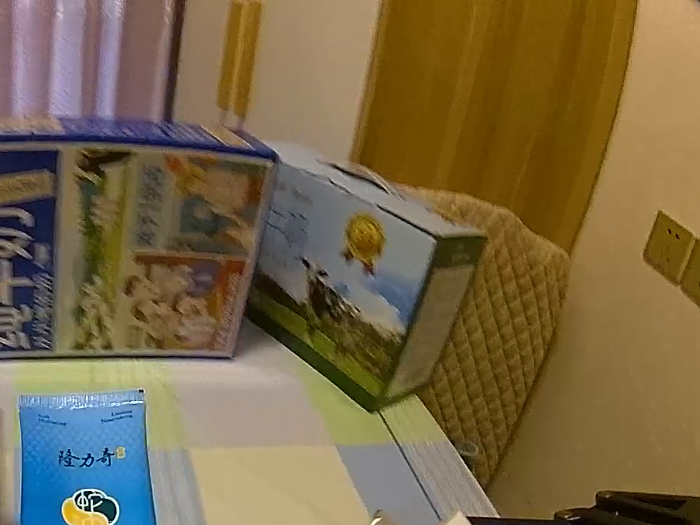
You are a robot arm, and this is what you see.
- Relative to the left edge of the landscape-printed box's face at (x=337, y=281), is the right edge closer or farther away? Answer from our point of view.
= Closer.
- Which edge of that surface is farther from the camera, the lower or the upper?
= The lower edge.
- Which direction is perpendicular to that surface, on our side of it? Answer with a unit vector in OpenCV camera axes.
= (-0.59, 0.11, -0.80)
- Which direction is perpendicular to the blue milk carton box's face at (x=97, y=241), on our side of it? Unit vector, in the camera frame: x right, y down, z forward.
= (0.45, 0.45, -0.77)
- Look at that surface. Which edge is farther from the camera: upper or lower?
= The lower edge.
